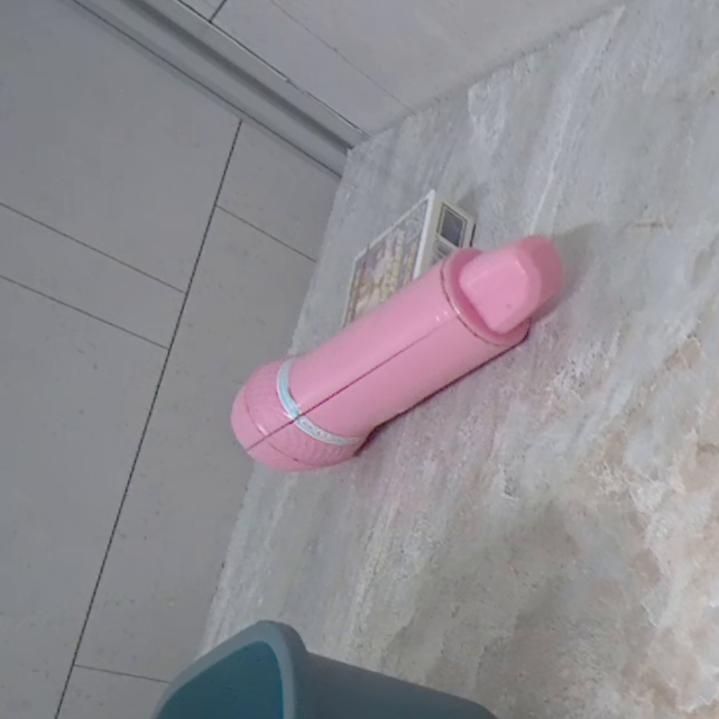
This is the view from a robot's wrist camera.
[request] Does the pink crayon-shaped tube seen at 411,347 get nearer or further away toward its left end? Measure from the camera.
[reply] further away
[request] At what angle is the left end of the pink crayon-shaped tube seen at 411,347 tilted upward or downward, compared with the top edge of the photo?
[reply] 34° downward
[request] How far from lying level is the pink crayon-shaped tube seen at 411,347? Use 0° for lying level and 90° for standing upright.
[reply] 3°
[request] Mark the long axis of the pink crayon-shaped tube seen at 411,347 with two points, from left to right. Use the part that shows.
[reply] 250,455 and 556,250
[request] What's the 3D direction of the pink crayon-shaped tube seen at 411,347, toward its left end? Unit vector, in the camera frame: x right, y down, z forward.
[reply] [-0.42, 0.35, 0.84]
